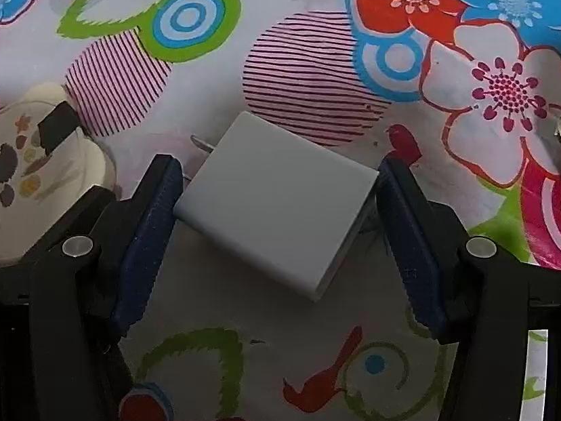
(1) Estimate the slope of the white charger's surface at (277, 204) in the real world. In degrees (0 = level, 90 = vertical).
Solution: 2 degrees
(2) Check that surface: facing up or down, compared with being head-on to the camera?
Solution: up
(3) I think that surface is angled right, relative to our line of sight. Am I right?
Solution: no
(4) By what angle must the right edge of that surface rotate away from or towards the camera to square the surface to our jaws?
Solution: turn it 8 degrees away from the camera
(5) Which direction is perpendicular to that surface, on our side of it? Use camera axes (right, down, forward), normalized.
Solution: (-0.13, -0.33, -0.93)
